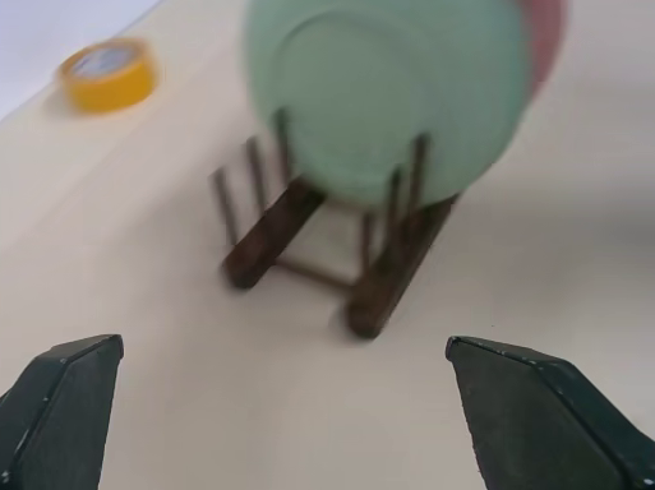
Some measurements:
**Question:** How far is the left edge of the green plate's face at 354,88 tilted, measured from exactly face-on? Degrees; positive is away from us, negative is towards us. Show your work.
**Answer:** Normal (right, down, forward): [-0.39, 0.62, -0.68]
Result: 22

